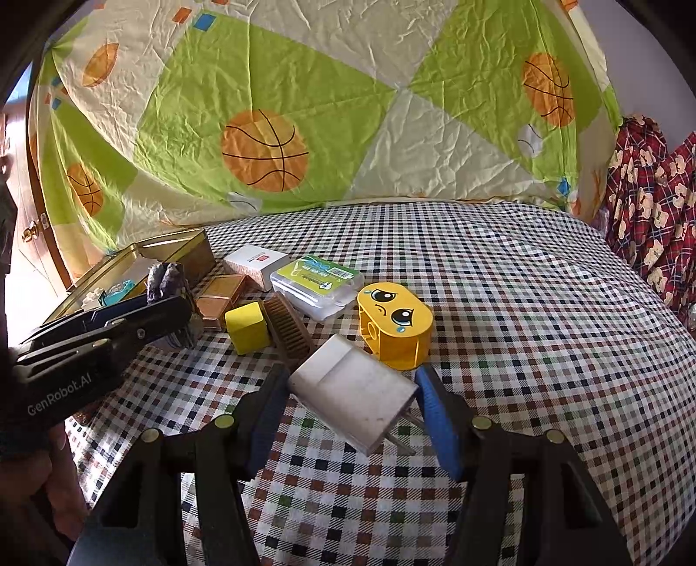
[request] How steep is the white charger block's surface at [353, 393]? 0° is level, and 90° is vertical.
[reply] 12 deg
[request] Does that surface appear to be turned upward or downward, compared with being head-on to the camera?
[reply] up
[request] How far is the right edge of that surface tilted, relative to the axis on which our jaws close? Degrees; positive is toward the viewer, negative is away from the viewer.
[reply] 4
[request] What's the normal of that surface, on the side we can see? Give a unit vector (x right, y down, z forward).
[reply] x=-0.08, y=-0.71, z=-0.70
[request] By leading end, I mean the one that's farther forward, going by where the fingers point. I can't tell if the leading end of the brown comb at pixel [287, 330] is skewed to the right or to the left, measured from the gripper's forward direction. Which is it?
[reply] left
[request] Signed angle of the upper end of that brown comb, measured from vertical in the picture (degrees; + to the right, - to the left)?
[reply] -25
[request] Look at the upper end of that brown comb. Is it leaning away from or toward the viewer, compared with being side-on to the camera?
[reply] away
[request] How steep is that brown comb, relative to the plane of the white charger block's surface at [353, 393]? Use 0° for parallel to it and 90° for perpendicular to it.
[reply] 11 deg
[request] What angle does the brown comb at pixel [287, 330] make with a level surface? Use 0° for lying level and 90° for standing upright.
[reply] 0 deg
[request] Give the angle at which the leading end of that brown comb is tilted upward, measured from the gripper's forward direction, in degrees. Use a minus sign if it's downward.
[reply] 18
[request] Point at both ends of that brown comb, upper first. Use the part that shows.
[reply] [271, 294] and [304, 366]
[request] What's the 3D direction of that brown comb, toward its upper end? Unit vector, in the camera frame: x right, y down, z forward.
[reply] x=-0.44, y=-0.44, z=0.78
